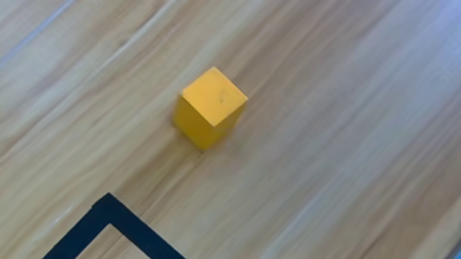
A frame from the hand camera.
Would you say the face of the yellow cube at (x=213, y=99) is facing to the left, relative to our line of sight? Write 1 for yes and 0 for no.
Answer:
0
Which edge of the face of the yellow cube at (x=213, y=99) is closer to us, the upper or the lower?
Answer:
lower
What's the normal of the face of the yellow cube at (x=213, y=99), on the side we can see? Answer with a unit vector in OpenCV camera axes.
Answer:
[0.21, -0.53, -0.82]
